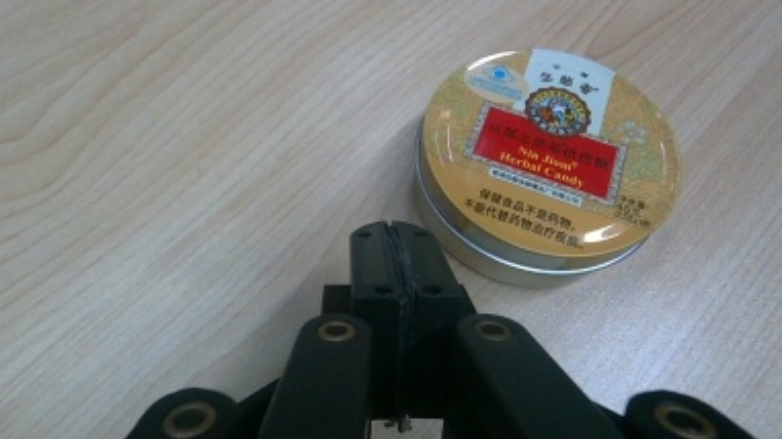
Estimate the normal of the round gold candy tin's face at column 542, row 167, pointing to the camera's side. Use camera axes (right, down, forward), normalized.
[0.06, -0.41, -0.91]
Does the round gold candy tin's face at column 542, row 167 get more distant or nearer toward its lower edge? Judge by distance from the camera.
Nearer
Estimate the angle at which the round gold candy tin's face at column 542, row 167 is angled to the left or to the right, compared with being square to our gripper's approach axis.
To the left by 2°
